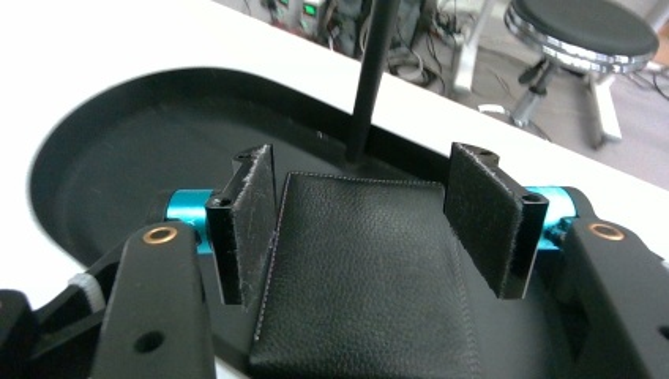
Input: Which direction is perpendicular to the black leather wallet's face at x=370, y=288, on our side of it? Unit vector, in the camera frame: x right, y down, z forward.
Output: (0.08, -0.68, -0.73)
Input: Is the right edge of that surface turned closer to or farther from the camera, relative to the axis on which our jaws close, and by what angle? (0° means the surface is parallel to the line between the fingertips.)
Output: 4 degrees farther from the camera
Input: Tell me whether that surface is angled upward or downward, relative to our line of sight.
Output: Upward
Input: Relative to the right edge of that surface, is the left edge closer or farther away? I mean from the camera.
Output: Closer
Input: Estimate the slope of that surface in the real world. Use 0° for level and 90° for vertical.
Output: 4 degrees
